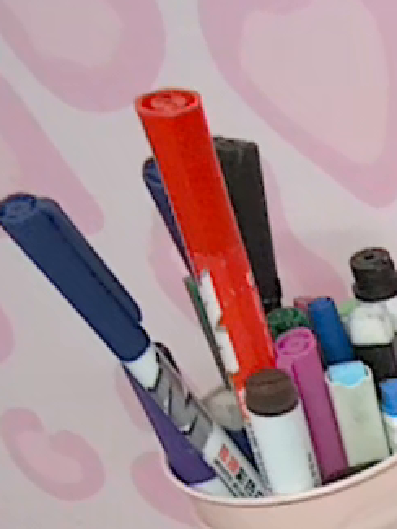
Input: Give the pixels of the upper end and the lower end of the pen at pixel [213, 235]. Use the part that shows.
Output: [159, 89] and [261, 366]
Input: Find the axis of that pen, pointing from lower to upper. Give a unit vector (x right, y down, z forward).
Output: x=-0.28, y=-0.91, z=-0.31
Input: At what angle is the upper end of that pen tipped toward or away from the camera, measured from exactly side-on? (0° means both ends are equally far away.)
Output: 17° toward the camera
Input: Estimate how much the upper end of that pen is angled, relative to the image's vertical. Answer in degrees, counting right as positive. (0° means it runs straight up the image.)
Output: -20
